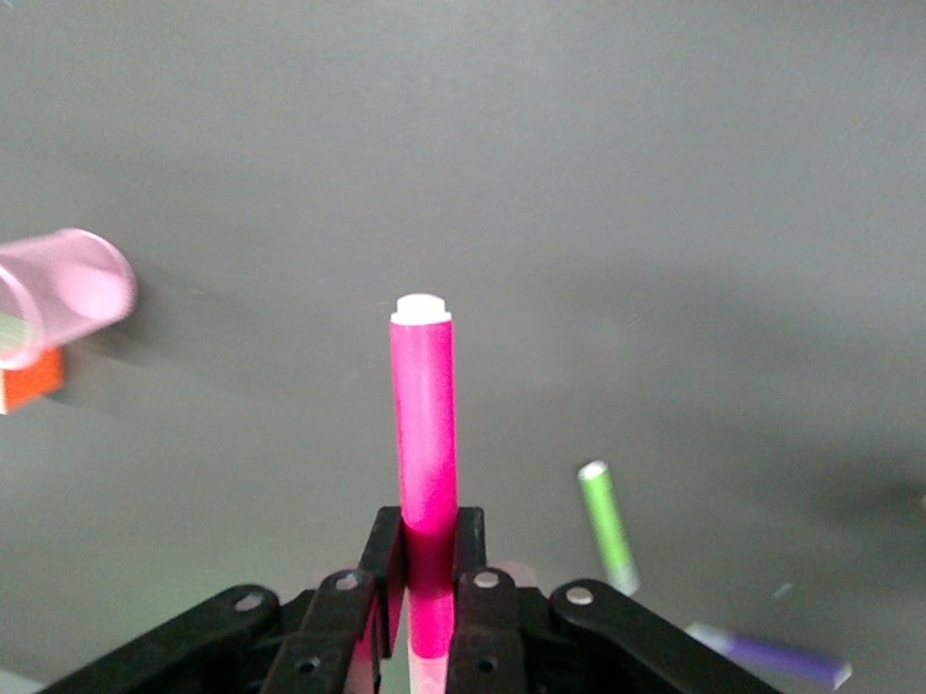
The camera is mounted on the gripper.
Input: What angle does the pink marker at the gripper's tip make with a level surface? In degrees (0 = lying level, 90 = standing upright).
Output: 10°
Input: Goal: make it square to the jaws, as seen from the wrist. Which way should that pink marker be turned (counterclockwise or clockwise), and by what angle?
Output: 0°
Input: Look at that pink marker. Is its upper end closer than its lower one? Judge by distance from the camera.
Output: yep
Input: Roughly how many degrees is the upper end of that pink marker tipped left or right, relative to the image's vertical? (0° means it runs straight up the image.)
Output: left by 2°
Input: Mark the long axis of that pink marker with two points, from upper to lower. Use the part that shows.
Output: x=422, y=295 and x=434, y=693
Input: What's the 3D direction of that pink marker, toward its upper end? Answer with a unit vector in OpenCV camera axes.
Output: [-0.01, -0.98, -0.19]
